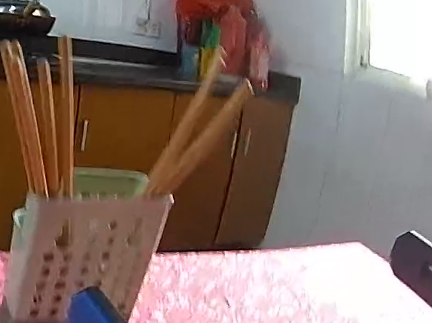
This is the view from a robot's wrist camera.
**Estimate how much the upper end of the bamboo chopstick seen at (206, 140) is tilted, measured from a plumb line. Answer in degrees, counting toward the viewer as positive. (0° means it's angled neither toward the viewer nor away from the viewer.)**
-6

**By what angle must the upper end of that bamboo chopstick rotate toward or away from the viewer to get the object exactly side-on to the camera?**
turn it away from the viewer by 3°

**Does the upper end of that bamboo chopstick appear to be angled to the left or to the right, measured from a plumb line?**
right

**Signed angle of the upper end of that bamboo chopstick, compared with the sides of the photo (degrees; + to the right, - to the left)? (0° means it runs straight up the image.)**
39

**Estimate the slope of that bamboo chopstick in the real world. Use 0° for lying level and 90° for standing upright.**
60°

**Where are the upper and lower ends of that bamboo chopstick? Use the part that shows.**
(250, 83) and (159, 196)

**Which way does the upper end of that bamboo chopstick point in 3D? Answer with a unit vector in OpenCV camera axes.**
x=0.68, y=-0.73, z=-0.07

